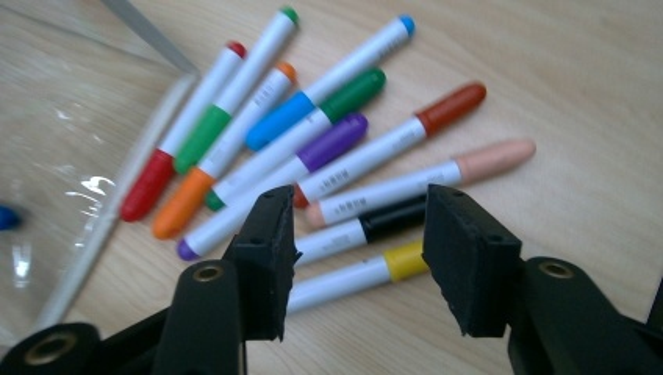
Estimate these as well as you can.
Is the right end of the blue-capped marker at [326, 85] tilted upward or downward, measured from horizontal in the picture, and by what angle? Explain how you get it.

Ends: right [413, 20]; left [247, 145]
Result: 37 degrees up.

